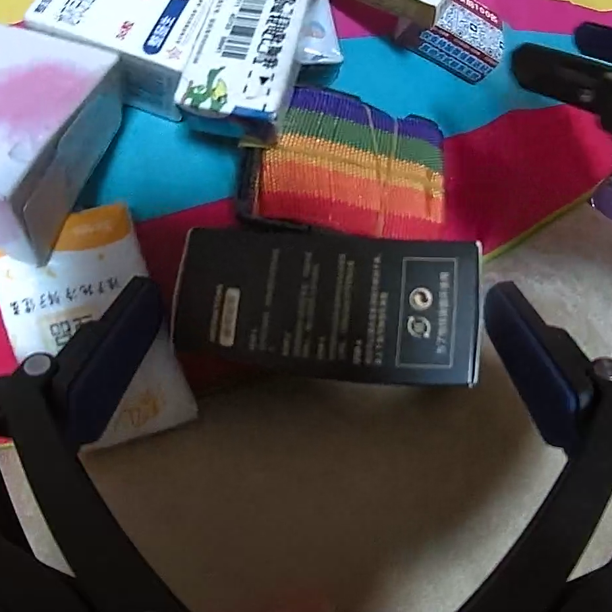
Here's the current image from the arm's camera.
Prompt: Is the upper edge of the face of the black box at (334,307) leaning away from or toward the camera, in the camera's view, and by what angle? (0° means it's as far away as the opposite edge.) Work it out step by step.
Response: Normal (right, down, forward): (-0.22, -0.12, -0.97)
Result: Away from the camera by 7 degrees

